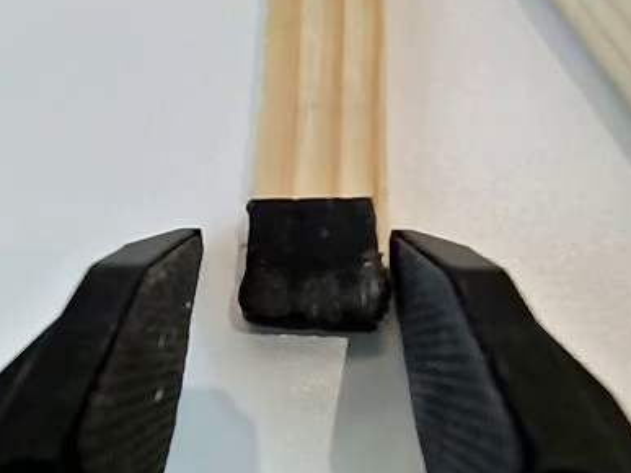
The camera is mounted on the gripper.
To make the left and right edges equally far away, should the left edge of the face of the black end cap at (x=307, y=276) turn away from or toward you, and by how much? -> turn it 7° toward me
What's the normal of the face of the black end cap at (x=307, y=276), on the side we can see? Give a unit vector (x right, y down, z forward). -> x=-0.10, y=-0.17, z=-0.98
